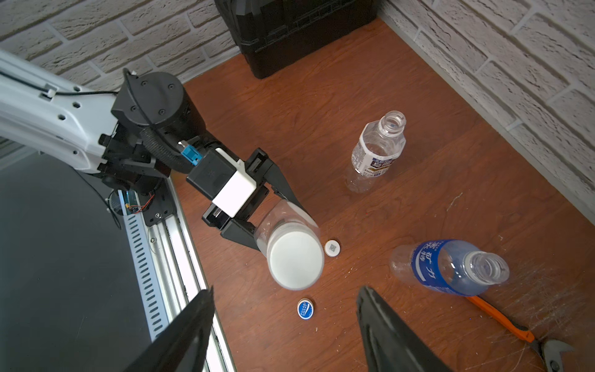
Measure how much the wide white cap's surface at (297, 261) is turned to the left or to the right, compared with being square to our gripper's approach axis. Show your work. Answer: Normal (right, down, forward): (0.09, 0.01, -1.00)
Fingers: (-0.04, -0.46, 0.89)
Result: To the right by 3°.
